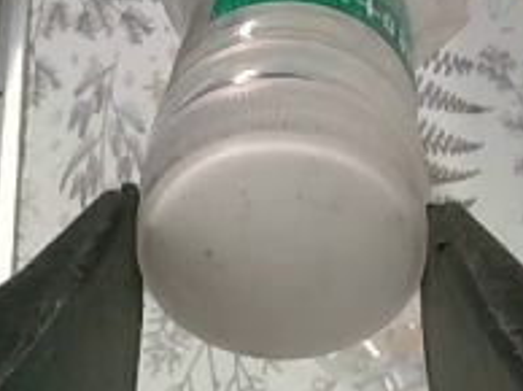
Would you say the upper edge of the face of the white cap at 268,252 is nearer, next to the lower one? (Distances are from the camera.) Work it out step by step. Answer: Normal (right, down, forward): (-0.04, 0.53, -0.85)
Result: yes
